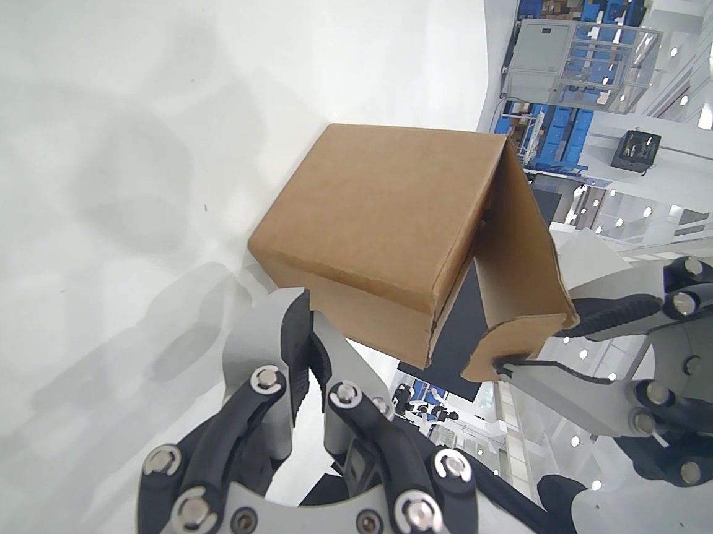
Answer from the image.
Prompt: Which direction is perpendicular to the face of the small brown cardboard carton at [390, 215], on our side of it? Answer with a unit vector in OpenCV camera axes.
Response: [-0.12, -0.55, -0.82]

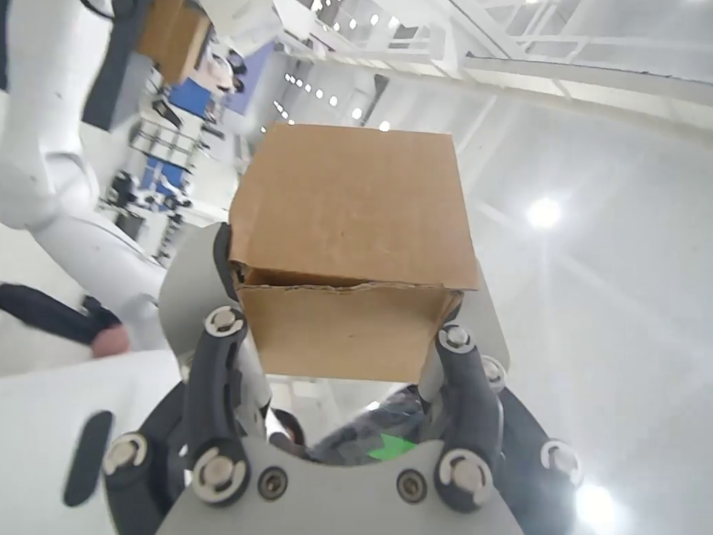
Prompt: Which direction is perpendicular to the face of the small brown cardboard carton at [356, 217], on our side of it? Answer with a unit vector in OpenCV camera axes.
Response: [0.07, -0.55, -0.83]

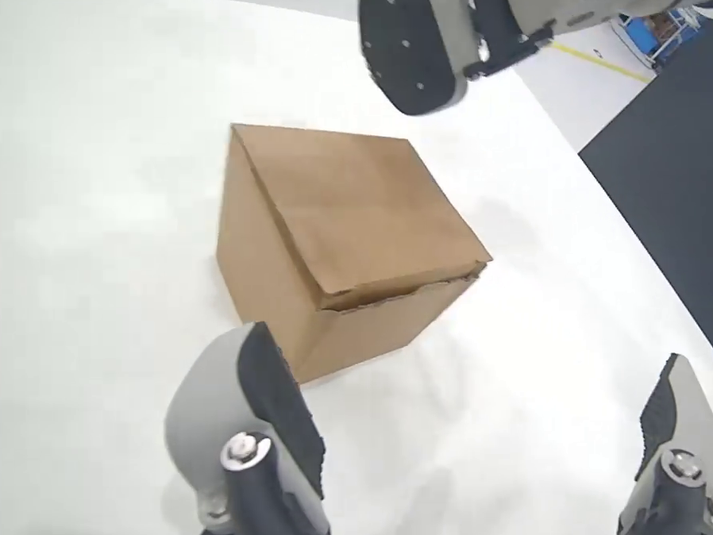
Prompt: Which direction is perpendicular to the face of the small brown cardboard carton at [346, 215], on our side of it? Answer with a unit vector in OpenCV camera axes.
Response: [0.29, -0.60, -0.74]

